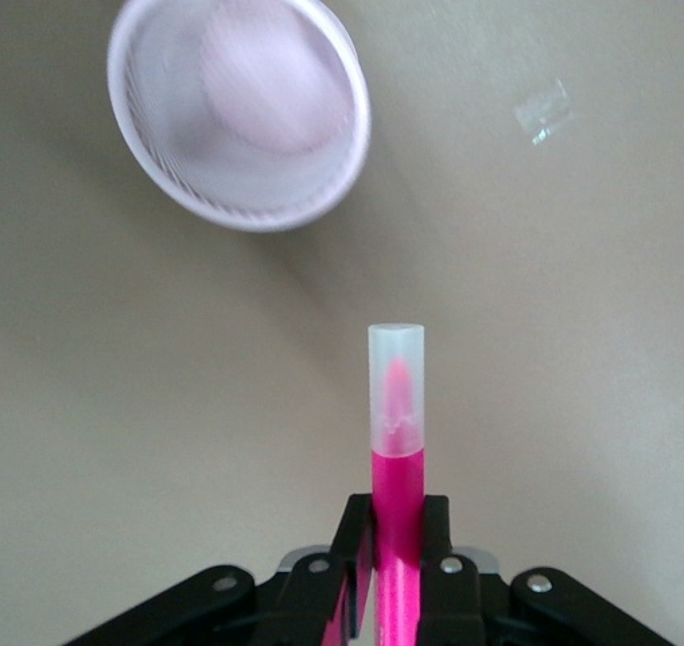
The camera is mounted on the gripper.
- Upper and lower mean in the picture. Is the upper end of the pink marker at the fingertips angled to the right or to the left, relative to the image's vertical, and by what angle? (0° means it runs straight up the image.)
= left by 1°
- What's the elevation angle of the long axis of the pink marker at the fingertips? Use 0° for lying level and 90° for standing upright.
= 32°
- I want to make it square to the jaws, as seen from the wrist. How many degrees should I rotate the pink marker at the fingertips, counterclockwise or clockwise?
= 0°
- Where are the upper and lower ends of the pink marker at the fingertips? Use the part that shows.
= x=397, y=324 and x=402, y=645
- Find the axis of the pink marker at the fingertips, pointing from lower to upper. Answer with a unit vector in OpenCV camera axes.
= [-0.02, -1.00, -0.01]
